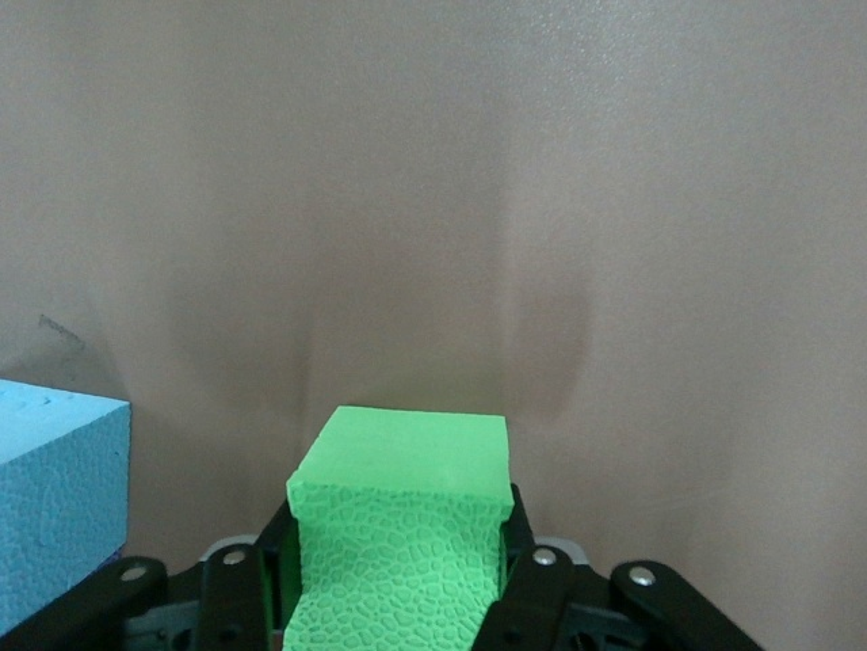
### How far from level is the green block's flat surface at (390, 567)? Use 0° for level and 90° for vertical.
4°

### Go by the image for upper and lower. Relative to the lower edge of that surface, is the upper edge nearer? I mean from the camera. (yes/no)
Yes

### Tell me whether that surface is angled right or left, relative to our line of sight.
Left

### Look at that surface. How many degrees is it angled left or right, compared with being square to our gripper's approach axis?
Left by 4°

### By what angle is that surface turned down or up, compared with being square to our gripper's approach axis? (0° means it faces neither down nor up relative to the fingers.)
Down by 1°

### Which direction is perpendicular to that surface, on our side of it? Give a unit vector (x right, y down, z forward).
(-0.07, 0.10, -0.99)

